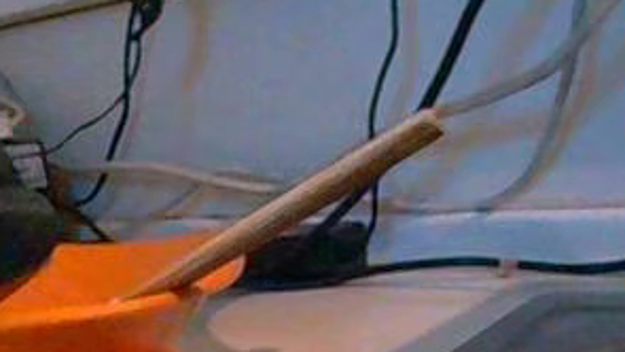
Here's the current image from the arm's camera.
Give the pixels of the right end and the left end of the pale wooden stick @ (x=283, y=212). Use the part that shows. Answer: (x=439, y=119) and (x=128, y=304)
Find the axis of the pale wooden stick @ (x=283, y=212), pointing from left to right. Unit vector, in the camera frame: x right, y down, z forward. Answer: [0.81, -0.48, -0.32]
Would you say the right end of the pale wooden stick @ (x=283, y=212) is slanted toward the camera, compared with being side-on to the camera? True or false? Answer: true
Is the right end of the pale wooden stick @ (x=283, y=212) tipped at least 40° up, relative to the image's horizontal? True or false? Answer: false
